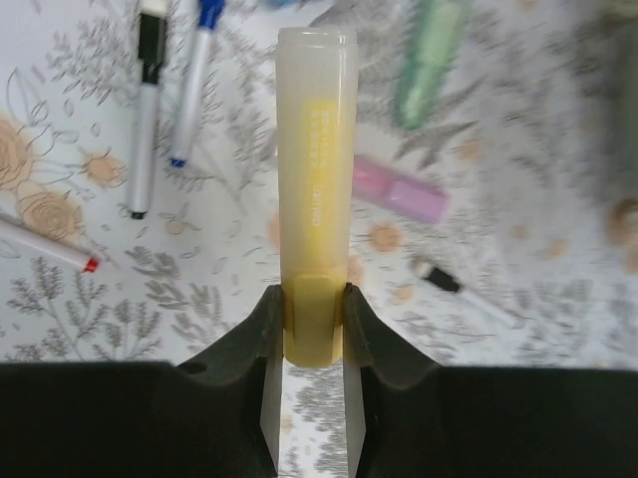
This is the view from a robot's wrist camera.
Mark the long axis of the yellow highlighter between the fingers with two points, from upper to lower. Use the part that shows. column 315, row 28 and column 314, row 365
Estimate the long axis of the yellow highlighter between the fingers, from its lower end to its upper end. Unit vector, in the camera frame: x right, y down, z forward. [0.01, -0.93, -0.36]
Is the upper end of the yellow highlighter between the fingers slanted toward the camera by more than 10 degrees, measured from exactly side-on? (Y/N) Y
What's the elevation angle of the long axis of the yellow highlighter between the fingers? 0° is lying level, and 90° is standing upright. 5 degrees
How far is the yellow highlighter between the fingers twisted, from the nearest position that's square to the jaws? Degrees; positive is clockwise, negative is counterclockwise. 0
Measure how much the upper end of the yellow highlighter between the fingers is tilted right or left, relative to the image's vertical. 0 degrees
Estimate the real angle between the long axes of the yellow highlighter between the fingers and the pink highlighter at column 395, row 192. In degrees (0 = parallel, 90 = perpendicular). 67 degrees
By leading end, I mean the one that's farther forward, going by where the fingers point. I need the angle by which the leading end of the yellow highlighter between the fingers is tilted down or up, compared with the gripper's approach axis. Up by 62 degrees
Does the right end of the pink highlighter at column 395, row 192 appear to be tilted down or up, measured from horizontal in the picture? Down
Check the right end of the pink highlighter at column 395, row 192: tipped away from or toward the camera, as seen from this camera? Away
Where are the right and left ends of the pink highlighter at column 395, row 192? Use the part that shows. column 444, row 212 and column 348, row 172
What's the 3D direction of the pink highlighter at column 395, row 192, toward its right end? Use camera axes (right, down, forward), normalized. [0.91, 0.32, 0.28]
